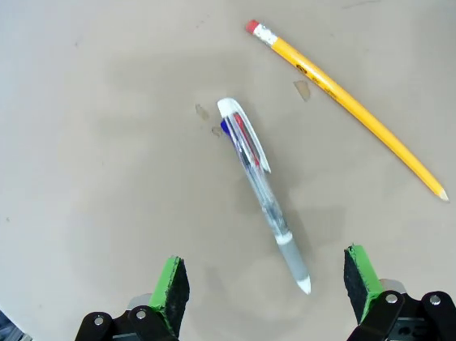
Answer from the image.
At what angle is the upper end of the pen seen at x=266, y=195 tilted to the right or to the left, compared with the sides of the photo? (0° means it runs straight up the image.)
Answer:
to the left by 22 deg
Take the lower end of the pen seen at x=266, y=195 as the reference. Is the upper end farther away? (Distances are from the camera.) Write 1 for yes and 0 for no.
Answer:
0
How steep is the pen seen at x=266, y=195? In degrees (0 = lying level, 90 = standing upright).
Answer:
1 deg
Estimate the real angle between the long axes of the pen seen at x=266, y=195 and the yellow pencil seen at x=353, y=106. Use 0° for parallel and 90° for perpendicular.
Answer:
32 deg
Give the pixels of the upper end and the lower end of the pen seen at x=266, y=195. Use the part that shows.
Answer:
x=225, y=97 and x=307, y=294
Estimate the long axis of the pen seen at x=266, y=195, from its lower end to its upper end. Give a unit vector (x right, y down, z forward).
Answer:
(-0.39, -0.89, -0.25)
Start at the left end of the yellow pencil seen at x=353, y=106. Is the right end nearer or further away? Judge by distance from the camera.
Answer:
further away
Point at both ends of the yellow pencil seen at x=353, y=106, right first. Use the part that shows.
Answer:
x=447, y=201 and x=247, y=23
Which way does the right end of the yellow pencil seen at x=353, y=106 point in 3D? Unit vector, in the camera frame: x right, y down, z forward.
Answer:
(0.83, 0.54, 0.16)
